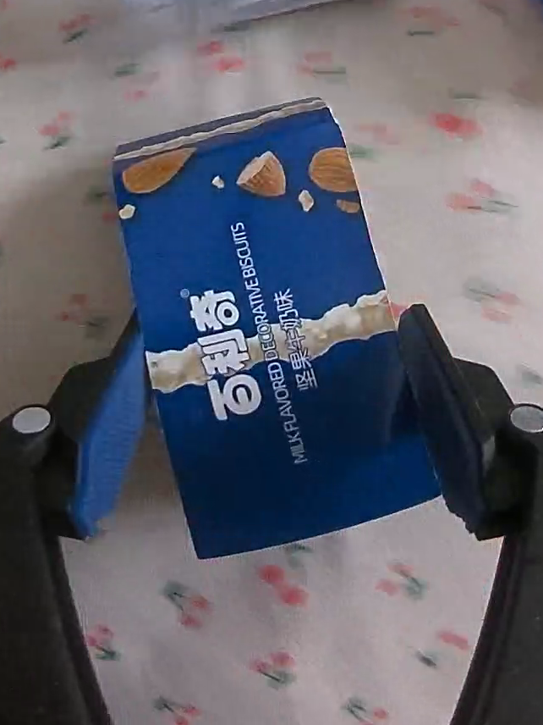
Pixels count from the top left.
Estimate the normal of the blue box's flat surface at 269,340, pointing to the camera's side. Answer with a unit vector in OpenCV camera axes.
(-0.02, 0.03, -1.00)
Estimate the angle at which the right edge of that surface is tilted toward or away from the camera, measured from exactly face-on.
1° toward
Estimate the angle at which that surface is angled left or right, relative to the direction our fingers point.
0°
